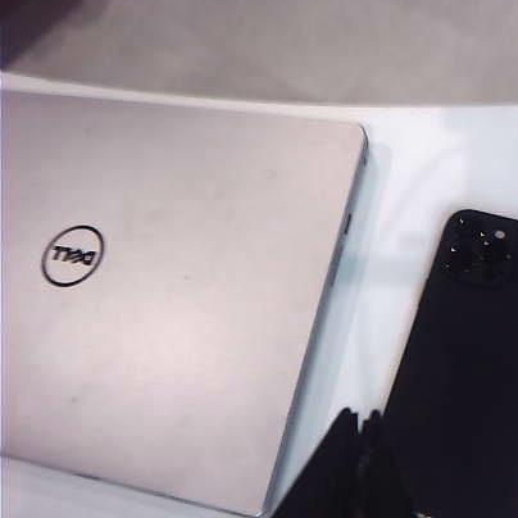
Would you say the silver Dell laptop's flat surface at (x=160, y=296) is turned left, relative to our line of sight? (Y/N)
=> Y
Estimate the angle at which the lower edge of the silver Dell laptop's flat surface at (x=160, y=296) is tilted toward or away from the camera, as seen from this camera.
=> toward by 21°
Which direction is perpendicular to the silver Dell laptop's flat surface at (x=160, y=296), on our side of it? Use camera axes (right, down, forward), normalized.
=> (-0.37, -0.36, -0.86)
